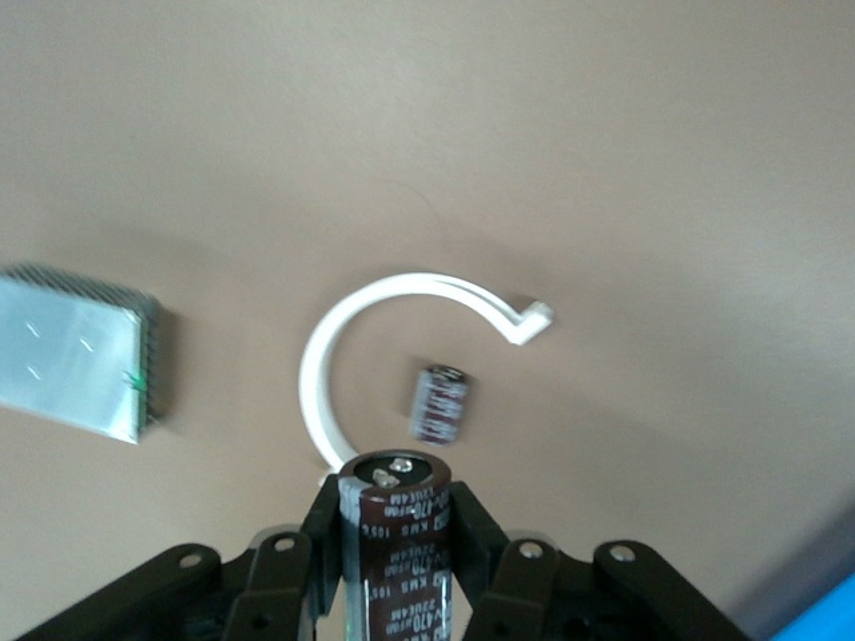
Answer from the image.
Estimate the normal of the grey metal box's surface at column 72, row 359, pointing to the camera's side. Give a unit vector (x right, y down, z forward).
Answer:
x=-0.16, y=0.25, z=-0.95
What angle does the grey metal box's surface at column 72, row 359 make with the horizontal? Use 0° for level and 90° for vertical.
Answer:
0°.
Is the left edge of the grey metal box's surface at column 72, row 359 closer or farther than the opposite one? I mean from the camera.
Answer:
Farther.
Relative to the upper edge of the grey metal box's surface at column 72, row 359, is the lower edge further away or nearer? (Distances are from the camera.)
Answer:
Further away.
